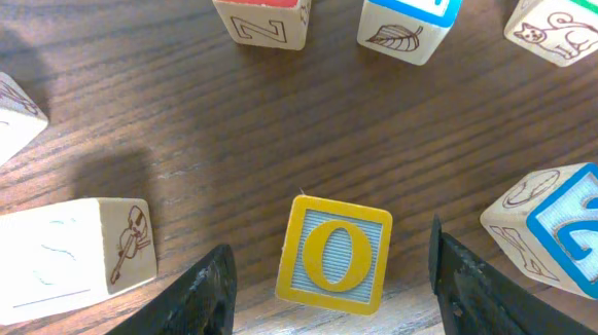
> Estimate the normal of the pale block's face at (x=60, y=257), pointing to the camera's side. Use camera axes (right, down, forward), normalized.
(-0.07, -0.11, -0.99)
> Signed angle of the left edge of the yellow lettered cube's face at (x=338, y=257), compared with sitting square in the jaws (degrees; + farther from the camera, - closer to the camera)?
-1
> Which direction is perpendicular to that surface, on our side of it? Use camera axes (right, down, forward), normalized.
(-0.06, -0.12, -0.99)
